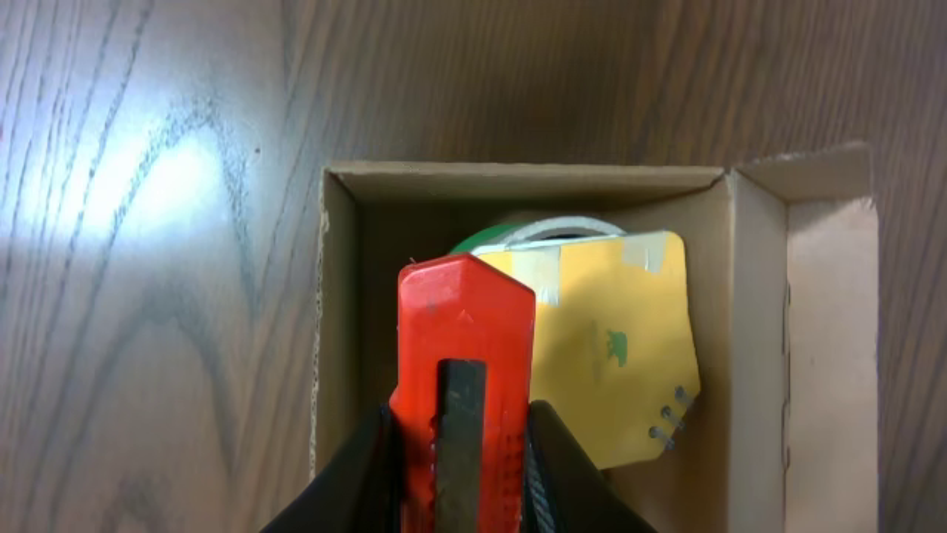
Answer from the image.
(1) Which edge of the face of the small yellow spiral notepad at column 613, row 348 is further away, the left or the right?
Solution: Right.
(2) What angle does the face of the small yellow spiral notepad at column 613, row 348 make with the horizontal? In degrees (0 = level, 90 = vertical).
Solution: 7°.
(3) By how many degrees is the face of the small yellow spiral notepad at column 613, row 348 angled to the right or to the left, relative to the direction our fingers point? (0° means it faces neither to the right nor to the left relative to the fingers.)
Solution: 17° right.
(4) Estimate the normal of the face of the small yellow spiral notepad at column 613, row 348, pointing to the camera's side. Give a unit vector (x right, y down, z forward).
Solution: x=0.26, y=0.00, z=-0.96
